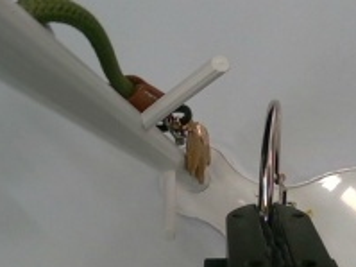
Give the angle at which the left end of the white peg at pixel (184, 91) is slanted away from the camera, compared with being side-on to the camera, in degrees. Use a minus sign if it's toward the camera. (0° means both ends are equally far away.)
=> 43
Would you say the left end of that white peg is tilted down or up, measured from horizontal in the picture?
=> down
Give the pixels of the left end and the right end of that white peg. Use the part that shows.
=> (141, 122) and (227, 60)
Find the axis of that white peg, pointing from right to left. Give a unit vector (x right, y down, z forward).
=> x=-0.59, y=0.37, z=0.72
